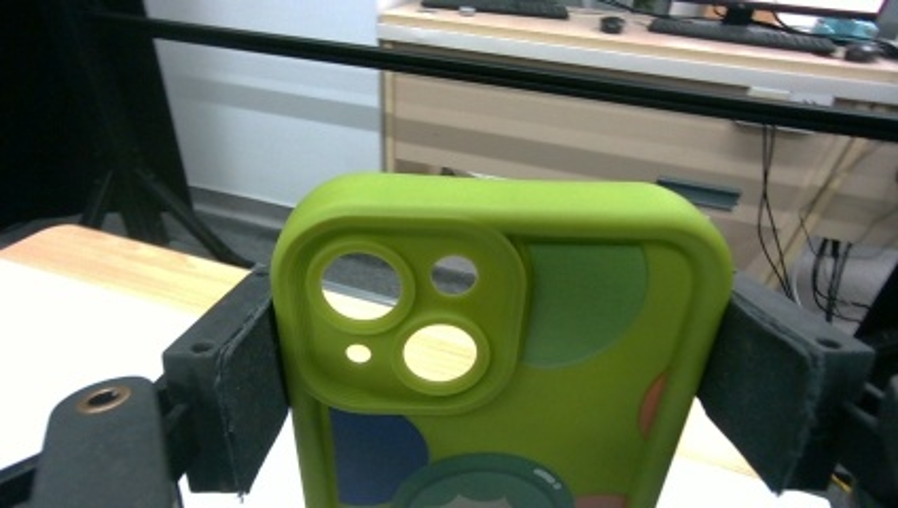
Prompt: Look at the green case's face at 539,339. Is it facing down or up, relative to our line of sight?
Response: Down.

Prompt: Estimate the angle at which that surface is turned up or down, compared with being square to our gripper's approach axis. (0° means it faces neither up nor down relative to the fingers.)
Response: Down by 5°.

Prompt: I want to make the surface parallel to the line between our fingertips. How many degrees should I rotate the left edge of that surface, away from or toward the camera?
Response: Turn it toward the camera by 1°.

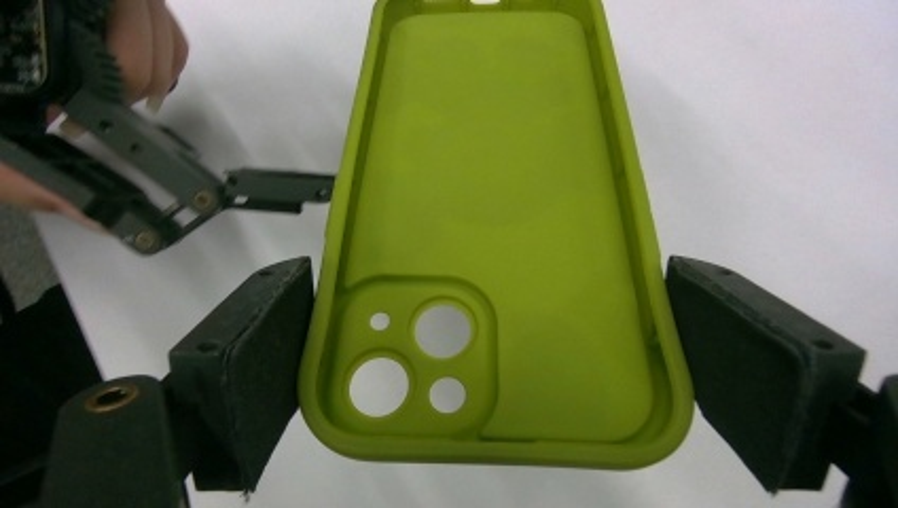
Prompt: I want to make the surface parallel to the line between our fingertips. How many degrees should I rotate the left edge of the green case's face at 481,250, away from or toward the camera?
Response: Turn it toward the camera by 1°.

